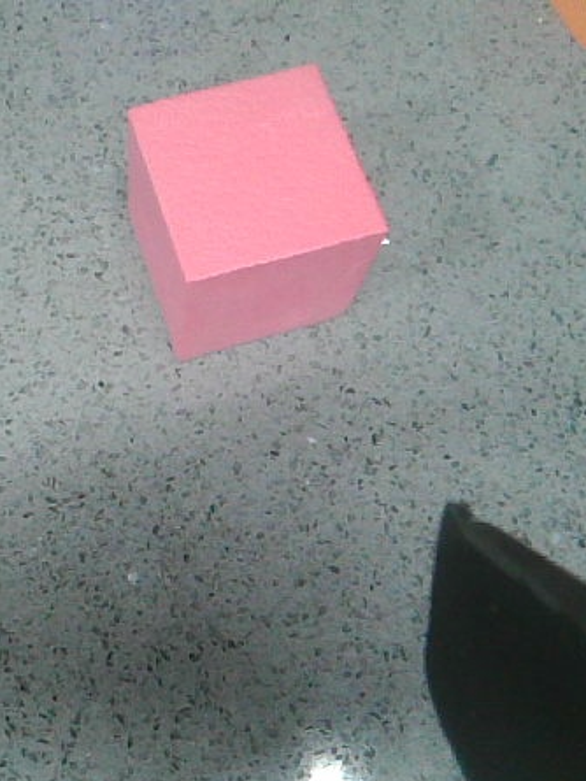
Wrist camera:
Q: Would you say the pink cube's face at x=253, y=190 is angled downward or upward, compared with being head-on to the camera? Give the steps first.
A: Normal (right, down, forward): (0.16, -0.33, -0.93)
Result: Upward
